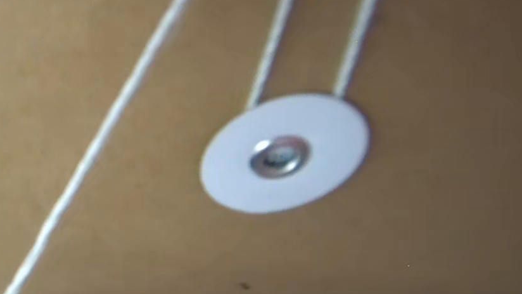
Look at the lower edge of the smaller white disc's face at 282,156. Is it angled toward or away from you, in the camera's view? Away.
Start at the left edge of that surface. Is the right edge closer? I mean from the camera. No.
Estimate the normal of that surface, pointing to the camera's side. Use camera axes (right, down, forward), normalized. x=0.30, y=0.58, z=-0.75
